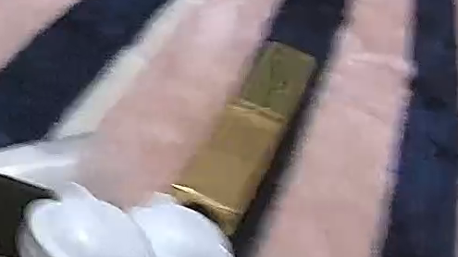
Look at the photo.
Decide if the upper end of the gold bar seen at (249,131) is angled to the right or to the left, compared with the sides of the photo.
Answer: Right
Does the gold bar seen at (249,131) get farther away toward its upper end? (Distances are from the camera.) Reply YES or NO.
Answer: YES
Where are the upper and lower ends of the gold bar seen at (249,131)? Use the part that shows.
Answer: (293,45) and (201,216)
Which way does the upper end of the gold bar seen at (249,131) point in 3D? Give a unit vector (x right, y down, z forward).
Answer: [0.34, -0.55, 0.77]
